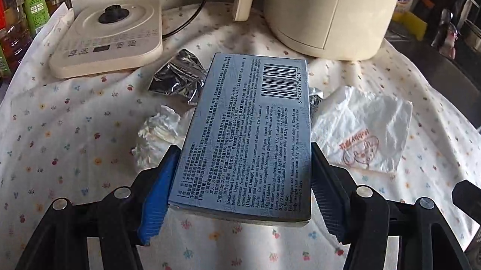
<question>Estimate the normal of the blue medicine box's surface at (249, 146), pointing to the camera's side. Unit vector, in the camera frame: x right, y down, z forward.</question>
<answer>x=-0.02, y=-0.52, z=-0.85</answer>
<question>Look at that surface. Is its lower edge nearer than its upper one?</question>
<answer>Yes</answer>
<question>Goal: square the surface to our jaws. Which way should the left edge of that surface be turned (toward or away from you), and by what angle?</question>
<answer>Turn it toward me by 2 deg</answer>
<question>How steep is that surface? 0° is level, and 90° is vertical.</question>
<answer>9 deg</answer>
